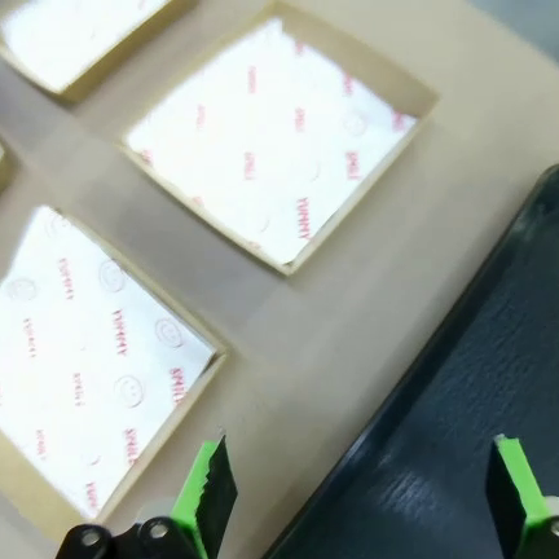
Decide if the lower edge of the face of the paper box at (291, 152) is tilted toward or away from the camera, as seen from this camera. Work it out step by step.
Normal (right, down, forward): (-0.01, -0.20, -0.98)
Result: Toward the camera.
